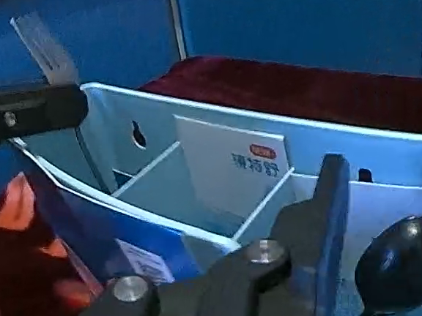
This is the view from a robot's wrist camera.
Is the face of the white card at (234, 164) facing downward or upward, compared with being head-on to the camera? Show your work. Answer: Normal (right, down, forward): (-0.60, 0.48, -0.64)
Result: down
